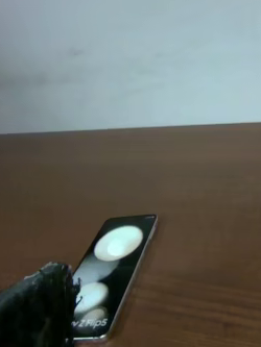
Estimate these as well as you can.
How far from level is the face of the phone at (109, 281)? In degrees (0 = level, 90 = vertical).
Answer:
1°
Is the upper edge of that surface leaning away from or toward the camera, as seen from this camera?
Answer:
away
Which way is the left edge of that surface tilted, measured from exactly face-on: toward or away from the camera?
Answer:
away
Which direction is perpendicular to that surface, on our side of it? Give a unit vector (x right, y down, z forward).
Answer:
(-0.30, -0.85, -0.44)
